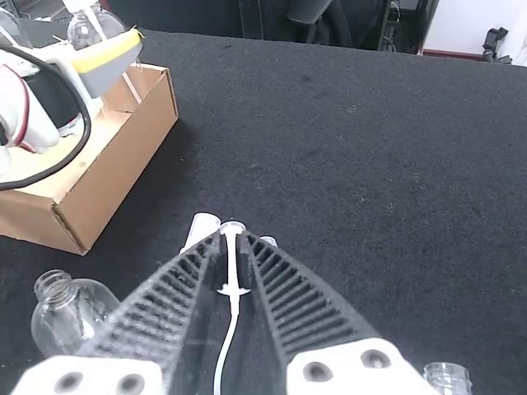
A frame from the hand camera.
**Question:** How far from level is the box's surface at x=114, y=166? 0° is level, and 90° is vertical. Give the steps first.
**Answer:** Normal (right, down, forward): [0.97, 0.16, -0.18]
Up: [-0.03, -0.64, -0.77]
Result: 89°

